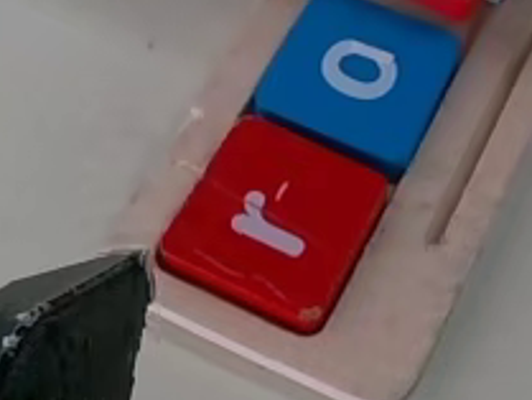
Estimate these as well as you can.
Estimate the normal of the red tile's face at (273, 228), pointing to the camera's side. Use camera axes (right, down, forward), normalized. [-0.03, -0.45, -0.89]
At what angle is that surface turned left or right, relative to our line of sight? 2 degrees left.
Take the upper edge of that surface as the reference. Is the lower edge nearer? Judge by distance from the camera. Yes.
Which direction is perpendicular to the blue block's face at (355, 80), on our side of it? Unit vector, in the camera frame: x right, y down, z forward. [-0.03, -0.41, -0.91]
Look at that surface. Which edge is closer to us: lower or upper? Lower.
